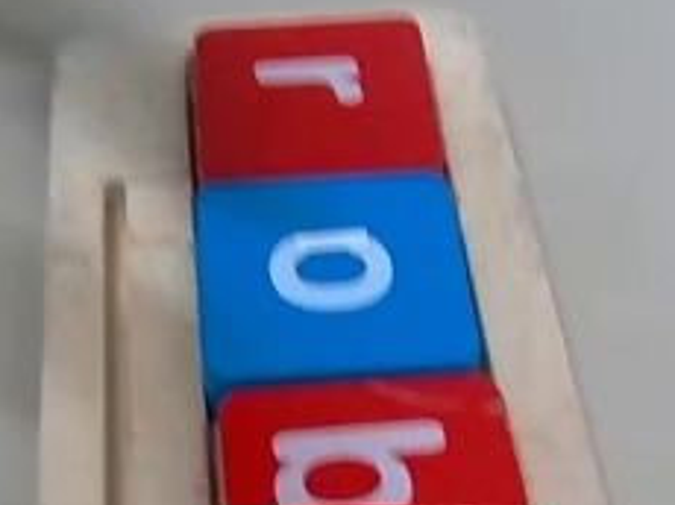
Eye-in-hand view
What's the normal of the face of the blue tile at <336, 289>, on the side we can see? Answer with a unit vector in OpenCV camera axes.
x=0.02, y=-0.71, z=-0.70

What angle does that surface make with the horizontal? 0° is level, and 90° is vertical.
0 degrees.

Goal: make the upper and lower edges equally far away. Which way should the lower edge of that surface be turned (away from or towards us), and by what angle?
Turn it 44 degrees away from us.

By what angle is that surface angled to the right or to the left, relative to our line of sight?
2 degrees to the right.

